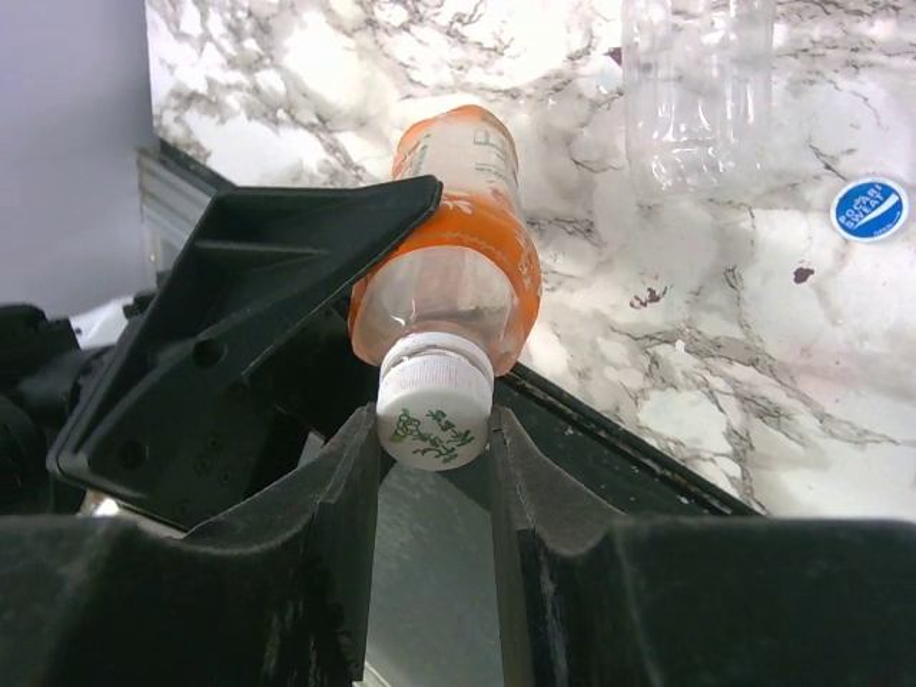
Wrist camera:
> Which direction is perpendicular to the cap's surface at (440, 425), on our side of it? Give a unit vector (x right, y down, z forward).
(0.05, 0.44, -0.90)
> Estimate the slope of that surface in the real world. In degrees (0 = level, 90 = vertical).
41 degrees
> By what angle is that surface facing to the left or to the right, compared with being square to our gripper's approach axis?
4 degrees right
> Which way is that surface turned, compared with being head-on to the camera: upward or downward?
Down
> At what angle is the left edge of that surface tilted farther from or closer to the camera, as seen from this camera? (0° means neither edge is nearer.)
2 degrees closer
